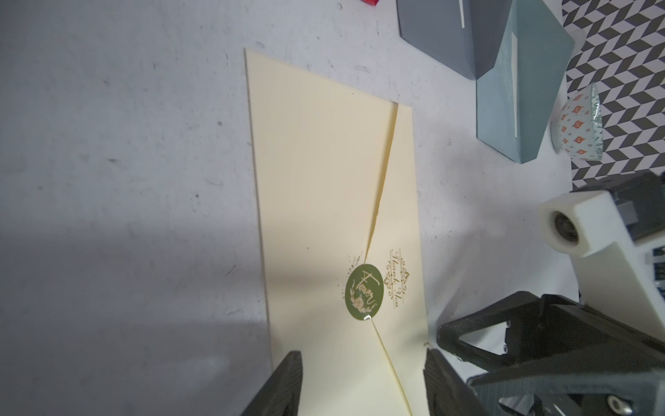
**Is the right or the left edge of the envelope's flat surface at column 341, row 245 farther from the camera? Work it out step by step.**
Normal (right, down, forward): (0.54, -0.10, -0.84)
Result: right

